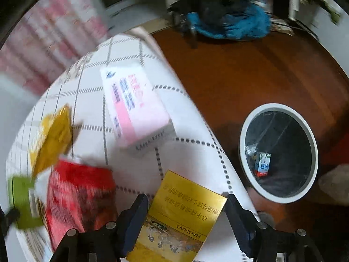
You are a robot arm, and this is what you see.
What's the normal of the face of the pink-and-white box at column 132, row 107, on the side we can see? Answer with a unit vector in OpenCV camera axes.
x=-0.13, y=-0.33, z=-0.93
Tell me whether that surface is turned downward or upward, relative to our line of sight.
Upward.
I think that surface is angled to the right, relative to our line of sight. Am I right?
No.
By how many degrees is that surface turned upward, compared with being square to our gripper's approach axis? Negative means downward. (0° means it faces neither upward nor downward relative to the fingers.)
23
